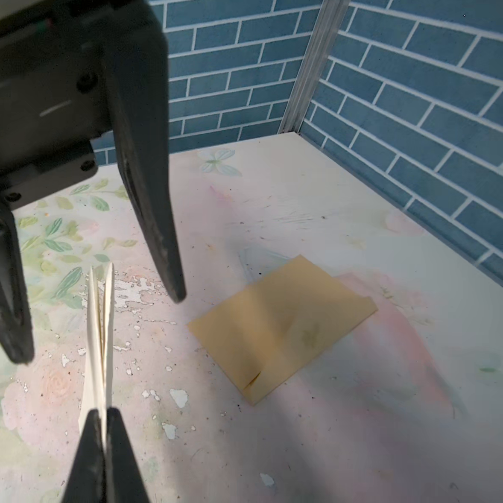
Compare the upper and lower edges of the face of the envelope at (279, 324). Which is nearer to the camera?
lower

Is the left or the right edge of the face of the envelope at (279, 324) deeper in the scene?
right

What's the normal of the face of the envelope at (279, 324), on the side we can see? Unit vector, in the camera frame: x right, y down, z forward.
(0.26, -0.69, -0.67)

